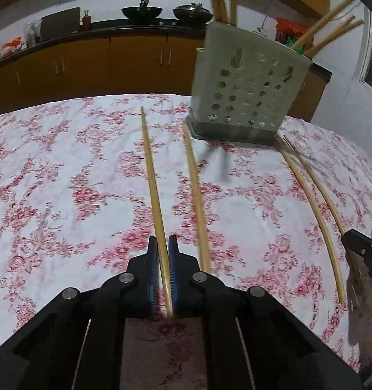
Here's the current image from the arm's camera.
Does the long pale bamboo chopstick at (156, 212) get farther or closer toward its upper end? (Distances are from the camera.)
Farther

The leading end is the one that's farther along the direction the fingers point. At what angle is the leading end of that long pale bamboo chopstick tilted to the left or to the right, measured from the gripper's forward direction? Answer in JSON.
{"direction": "left", "degrees": 10}

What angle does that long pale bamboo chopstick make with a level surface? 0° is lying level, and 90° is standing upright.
1 degree

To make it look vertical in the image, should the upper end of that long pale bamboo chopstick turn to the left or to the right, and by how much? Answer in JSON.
{"turn": "right", "degrees": 8}

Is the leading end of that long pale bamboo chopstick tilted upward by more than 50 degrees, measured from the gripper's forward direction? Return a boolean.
False

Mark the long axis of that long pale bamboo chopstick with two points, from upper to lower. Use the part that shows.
(141, 106) and (173, 317)

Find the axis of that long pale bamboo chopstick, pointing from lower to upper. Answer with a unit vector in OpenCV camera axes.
[-0.22, -0.77, 0.60]

